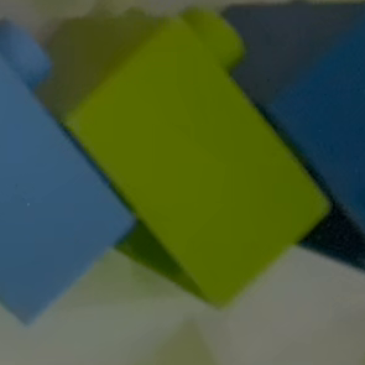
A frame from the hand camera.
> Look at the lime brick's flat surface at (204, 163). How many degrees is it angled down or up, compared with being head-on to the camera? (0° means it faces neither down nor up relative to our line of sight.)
down by 9 deg
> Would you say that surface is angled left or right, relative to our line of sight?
right
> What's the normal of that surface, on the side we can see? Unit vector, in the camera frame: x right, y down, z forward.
(0.46, 0.15, -0.88)
